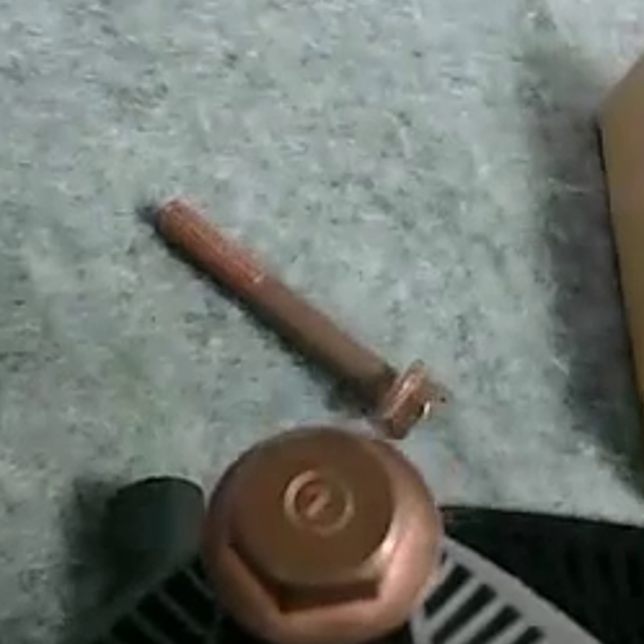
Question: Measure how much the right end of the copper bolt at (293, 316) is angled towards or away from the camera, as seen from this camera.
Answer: Towards by 5°.

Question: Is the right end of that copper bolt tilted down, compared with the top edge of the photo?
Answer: Yes.

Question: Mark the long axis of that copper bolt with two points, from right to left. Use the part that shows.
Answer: (426, 422) and (157, 208)

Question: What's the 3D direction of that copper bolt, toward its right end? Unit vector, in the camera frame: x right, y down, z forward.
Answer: [0.78, 0.62, -0.06]

